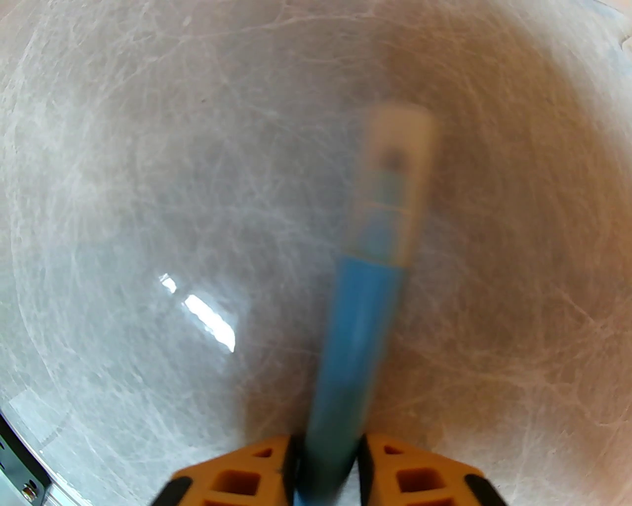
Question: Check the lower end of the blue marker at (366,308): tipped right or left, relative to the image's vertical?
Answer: left

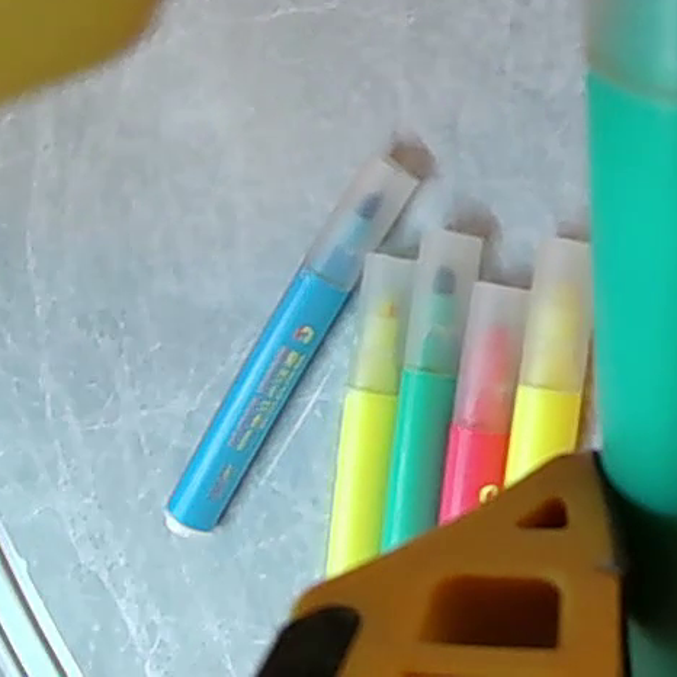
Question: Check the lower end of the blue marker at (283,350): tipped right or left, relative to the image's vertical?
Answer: left

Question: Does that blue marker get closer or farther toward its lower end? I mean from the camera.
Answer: farther

